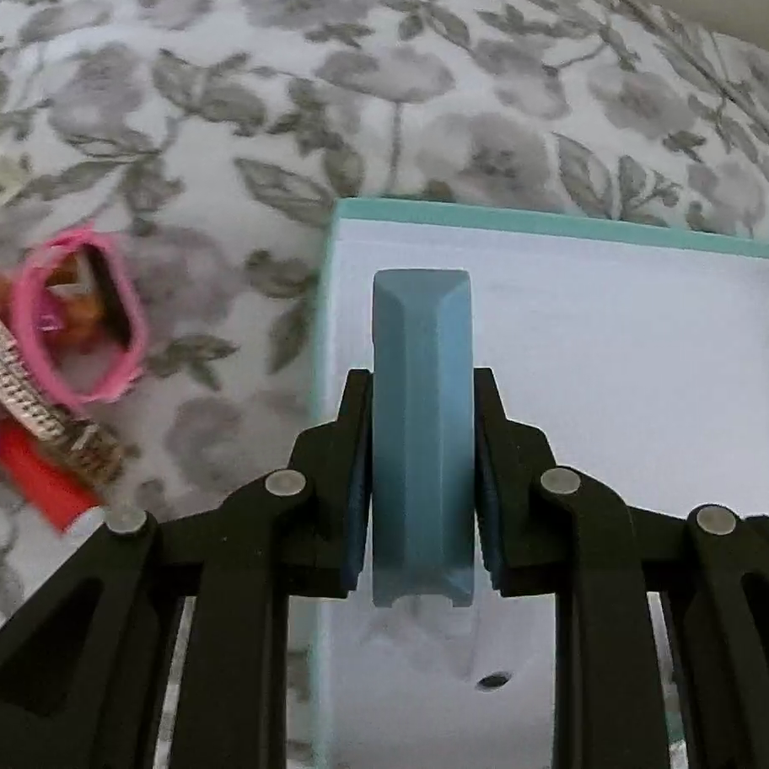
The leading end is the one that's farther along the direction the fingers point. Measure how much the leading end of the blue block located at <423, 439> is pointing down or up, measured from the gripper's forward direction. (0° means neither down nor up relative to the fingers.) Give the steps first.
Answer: Ends: upper <428, 270>; lower <418, 606>
Axis, lower to upper (right, down, forward): x=0.04, y=-1.00, z=0.03
Fingers: x=0.04, y=-0.50, z=0.87
Result: 58 degrees up.
